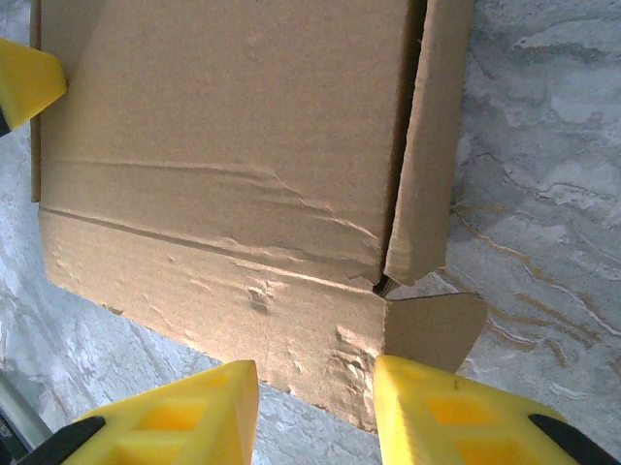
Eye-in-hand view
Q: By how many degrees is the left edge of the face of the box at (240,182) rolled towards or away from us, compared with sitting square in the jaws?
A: away by 33 degrees
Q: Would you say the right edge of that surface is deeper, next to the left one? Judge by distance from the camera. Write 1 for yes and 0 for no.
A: 0
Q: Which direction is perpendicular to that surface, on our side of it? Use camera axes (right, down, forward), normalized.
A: [-0.56, 0.05, -0.83]
